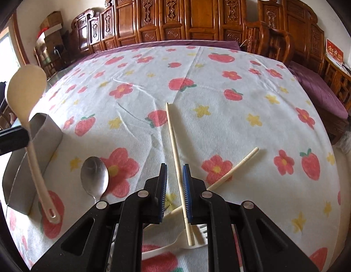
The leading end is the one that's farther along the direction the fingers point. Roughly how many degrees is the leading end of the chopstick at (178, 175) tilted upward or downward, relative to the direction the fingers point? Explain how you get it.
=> Ends: upper (167, 102); lower (190, 246)
Axis, lower to upper (right, down, forward): (-0.14, -0.77, 0.63)
Fingers: (-0.01, -0.26, 0.96)
Result: 35° up
